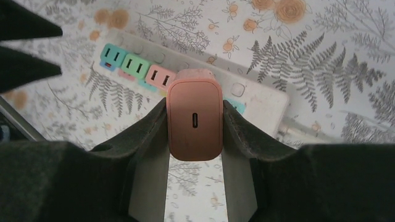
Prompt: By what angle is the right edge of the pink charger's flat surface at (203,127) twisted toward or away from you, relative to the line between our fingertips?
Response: 0°

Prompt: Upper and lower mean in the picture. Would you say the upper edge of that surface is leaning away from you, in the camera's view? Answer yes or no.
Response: no

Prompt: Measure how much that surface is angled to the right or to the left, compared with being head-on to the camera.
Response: 1° right

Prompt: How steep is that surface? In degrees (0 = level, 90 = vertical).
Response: 28°

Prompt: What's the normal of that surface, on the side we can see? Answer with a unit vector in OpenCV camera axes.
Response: x=0.00, y=0.26, z=-0.96

